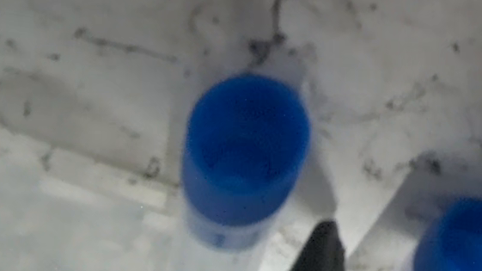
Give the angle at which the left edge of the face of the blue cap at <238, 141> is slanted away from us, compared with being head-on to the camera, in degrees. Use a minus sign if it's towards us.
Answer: -1
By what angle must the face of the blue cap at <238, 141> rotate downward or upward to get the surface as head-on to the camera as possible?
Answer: Turn it 10° down.
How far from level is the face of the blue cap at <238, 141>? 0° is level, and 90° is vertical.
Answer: 72°.
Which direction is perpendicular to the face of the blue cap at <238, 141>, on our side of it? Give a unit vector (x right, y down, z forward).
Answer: (0.02, -0.19, -0.98)
